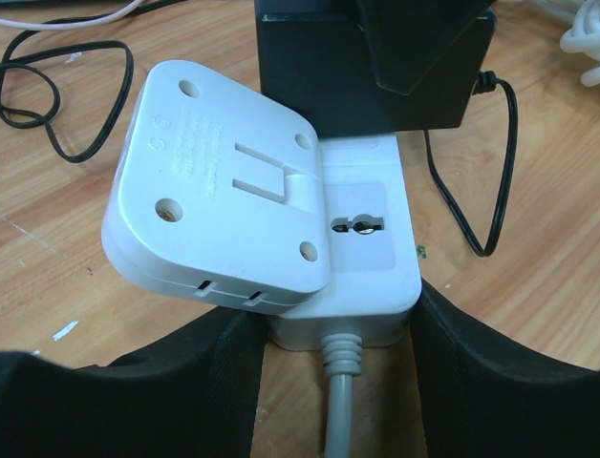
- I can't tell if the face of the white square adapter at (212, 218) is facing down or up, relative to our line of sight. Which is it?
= Up.
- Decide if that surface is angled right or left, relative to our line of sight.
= Right.
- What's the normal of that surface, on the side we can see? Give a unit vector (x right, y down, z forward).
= [0.54, -0.48, -0.69]
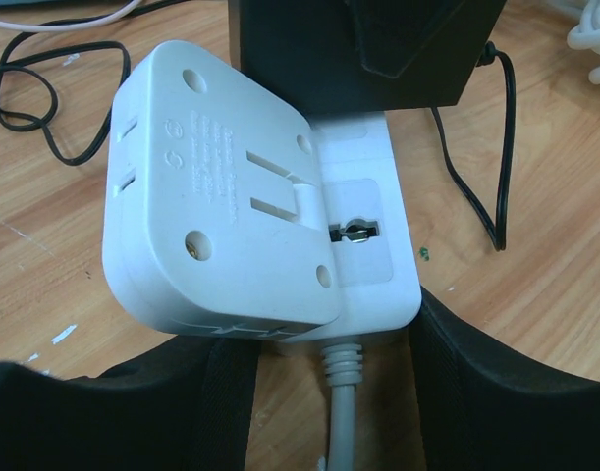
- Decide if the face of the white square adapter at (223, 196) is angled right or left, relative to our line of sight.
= Right.
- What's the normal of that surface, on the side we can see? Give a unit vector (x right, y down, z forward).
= [0.70, -0.39, -0.59]
